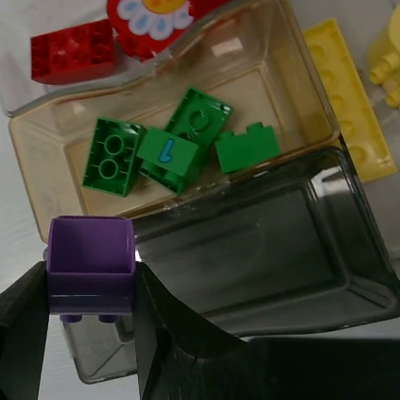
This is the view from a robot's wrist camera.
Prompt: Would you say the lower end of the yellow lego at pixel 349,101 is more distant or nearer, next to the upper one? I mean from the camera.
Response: Nearer.

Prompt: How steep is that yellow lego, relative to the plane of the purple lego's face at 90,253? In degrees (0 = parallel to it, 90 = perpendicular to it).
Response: 9 degrees.

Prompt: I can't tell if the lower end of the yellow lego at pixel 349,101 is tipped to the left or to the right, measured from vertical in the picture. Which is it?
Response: Right.

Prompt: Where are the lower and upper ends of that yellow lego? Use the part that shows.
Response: 380,177 and 317,23

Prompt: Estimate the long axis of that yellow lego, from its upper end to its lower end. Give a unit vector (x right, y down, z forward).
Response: [0.33, 0.94, -0.07]

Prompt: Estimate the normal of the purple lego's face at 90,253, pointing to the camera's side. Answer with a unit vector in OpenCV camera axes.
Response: [0.29, -0.34, -0.90]

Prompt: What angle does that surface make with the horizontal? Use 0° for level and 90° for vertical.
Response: 27 degrees.

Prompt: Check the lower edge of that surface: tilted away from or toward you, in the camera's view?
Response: Toward.

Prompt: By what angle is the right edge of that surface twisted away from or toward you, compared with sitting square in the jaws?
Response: Away by 4 degrees.

